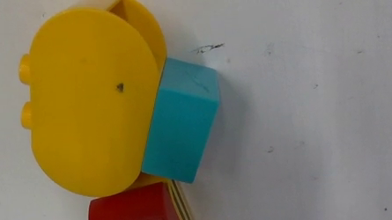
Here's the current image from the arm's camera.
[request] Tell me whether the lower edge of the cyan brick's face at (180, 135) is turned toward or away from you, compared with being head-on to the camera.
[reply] away from me
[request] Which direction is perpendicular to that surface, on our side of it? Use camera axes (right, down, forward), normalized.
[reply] (0.02, 0.37, -0.93)
